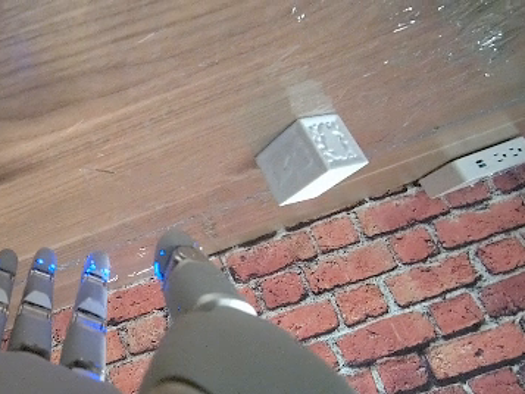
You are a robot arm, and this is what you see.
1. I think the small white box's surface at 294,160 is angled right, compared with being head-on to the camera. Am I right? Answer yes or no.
no
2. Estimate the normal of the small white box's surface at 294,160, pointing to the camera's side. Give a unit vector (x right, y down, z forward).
x=-0.55, y=0.07, z=-0.83
